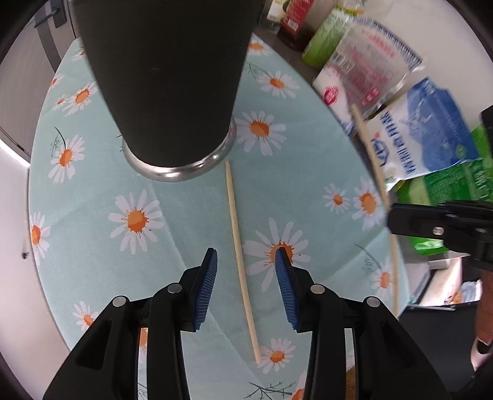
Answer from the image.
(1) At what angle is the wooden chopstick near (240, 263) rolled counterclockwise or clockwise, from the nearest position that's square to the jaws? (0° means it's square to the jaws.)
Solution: 10 degrees counterclockwise.
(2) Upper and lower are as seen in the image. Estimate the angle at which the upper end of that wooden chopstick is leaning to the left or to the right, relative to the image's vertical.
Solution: 9 degrees to the left.
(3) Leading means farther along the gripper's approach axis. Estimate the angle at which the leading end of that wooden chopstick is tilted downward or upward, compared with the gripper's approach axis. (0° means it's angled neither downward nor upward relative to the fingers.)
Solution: 62 degrees upward.
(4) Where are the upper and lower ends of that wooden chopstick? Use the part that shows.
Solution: (226, 160) and (258, 364)
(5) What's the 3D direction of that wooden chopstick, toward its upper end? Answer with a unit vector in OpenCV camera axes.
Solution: x=-0.15, y=-0.96, z=0.24
